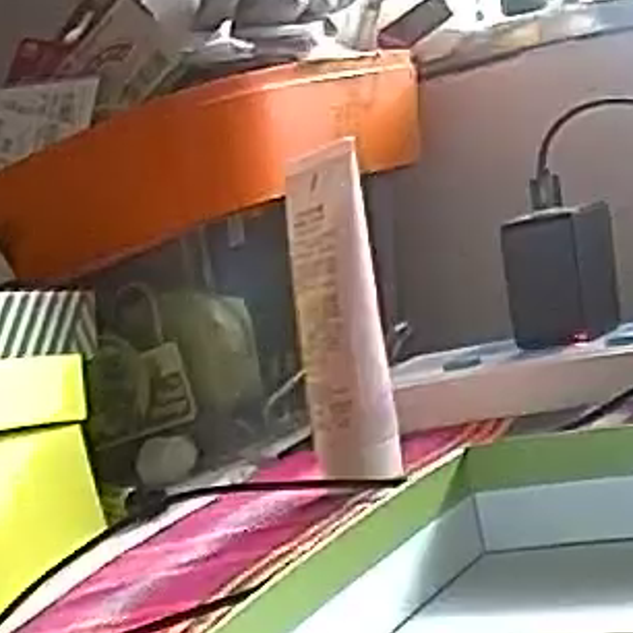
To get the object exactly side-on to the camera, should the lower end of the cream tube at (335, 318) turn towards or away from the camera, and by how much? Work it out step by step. Ends: lower (367, 490); upper (311, 148)
Axis, upper to lower (right, down, forward): (0.23, 0.97, -0.03)
Result: Turn it 1 degree away from the camera.
